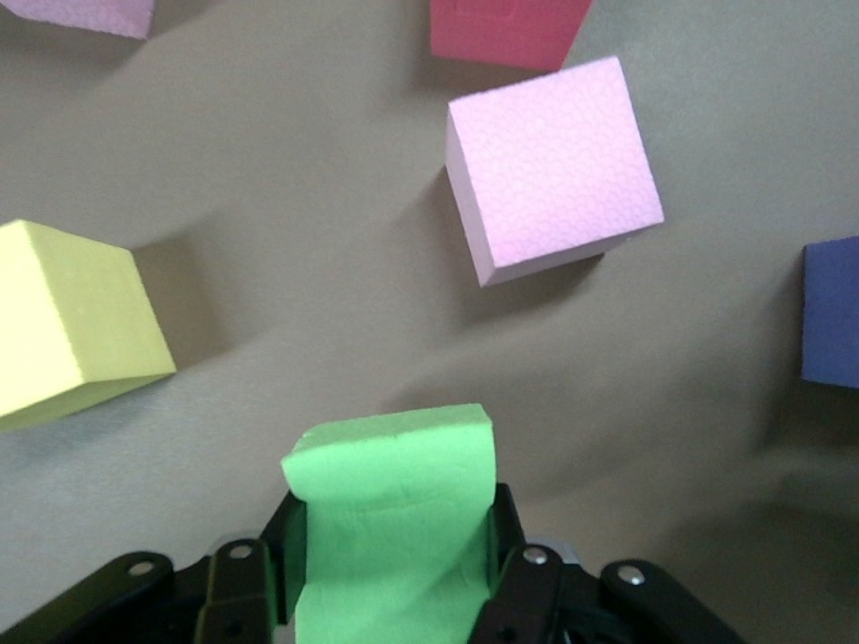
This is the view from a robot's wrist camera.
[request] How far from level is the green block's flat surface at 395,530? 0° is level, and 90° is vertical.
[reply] 3 degrees
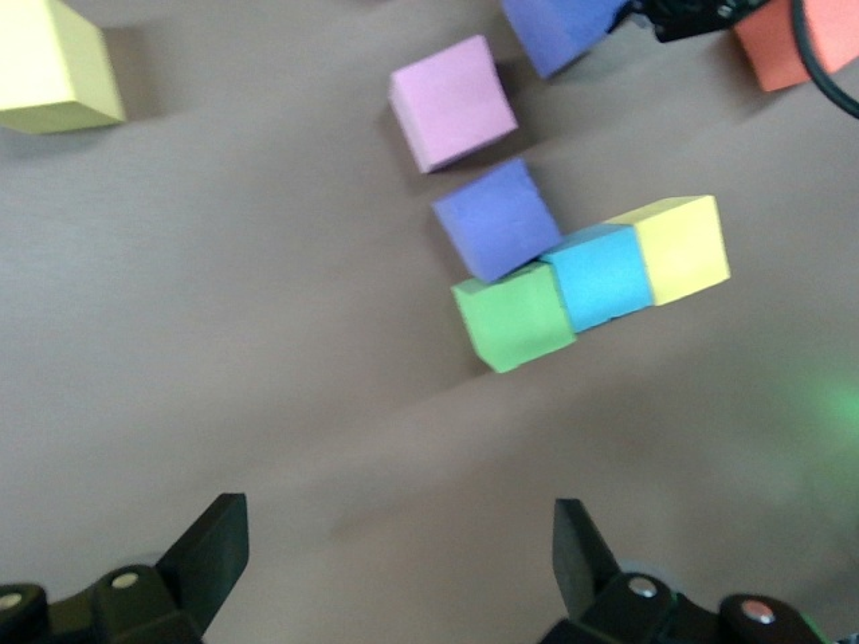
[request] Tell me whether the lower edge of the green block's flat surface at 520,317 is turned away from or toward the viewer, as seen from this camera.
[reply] Away
